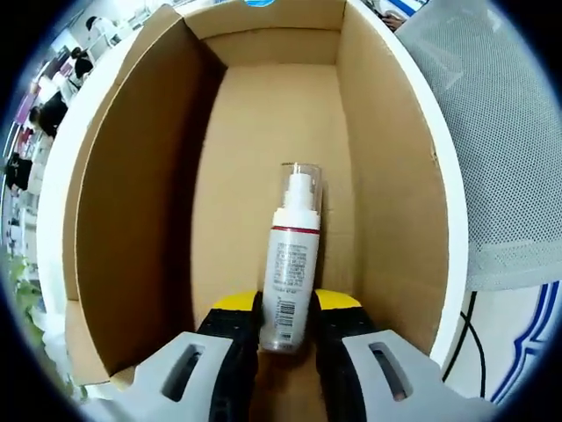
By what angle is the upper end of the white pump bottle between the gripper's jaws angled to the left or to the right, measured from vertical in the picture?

7 deg to the right.

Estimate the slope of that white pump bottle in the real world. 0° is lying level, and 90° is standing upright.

8 deg.

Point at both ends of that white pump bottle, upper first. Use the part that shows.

(303, 162) and (278, 353)

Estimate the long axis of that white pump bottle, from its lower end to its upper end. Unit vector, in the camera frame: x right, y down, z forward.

x=0.14, y=-0.95, z=0.28

